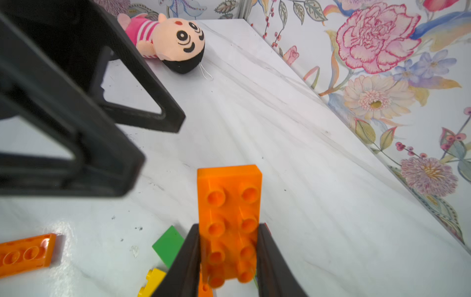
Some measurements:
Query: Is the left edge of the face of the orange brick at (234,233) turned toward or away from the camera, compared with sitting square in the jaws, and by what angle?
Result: 7° toward
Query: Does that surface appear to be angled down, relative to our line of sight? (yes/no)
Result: Yes
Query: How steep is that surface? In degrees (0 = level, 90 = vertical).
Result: 43°
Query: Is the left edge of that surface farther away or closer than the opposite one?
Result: Closer
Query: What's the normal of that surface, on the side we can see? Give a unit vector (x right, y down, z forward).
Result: (0.15, 0.20, -0.97)
